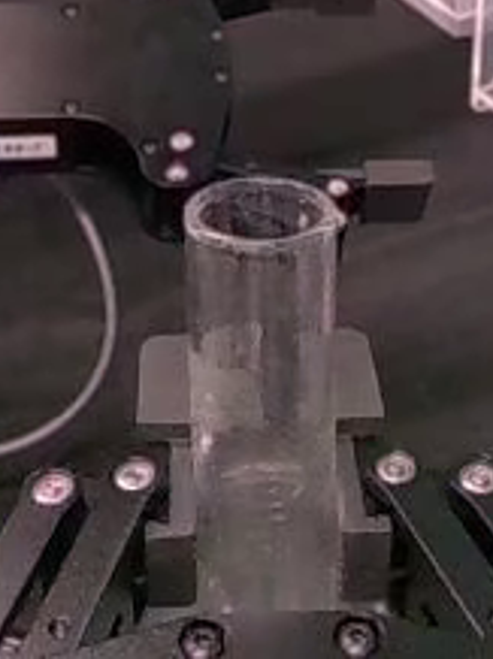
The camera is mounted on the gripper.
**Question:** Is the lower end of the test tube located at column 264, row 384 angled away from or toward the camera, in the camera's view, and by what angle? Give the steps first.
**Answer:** Ends: lower column 268, row 611; upper column 261, row 180
Axis, upper to lower (right, down, forward): [0.01, 0.94, 0.34]
Result: Away by 23 degrees.

